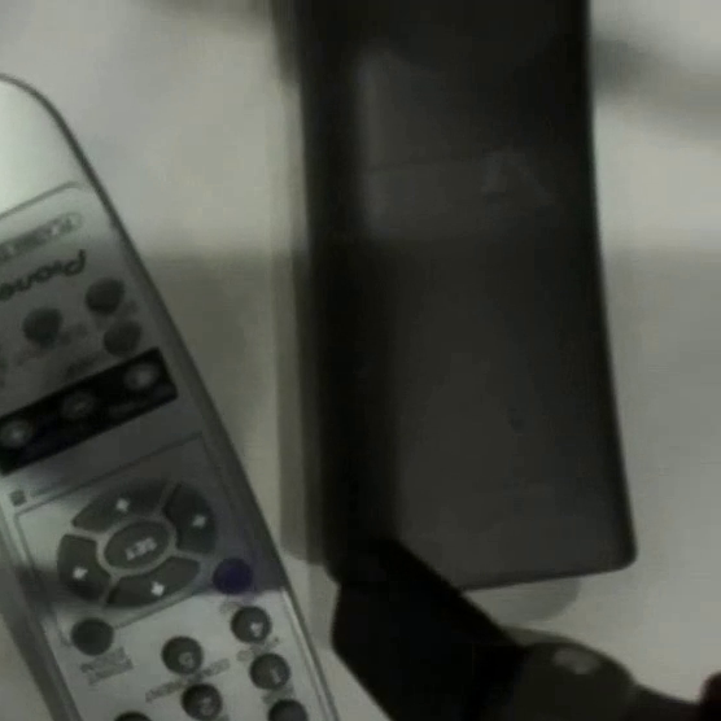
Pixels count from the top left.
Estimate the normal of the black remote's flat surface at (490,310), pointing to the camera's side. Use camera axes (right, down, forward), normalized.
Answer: x=0.40, y=-0.02, z=-0.92
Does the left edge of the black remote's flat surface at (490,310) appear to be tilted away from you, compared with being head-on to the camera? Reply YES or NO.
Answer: NO
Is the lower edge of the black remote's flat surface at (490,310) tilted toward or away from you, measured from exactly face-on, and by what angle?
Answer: Toward by 4 deg.
